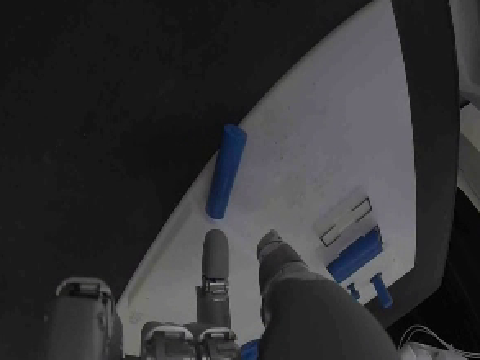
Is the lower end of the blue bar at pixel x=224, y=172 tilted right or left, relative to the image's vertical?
left
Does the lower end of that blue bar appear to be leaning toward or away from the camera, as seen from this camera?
away from the camera
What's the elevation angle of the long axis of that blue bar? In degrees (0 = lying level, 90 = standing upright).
2°
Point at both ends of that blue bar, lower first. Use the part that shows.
x=213, y=218 and x=238, y=125
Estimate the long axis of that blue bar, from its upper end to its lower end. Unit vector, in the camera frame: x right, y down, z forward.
[-0.32, 0.83, 0.46]
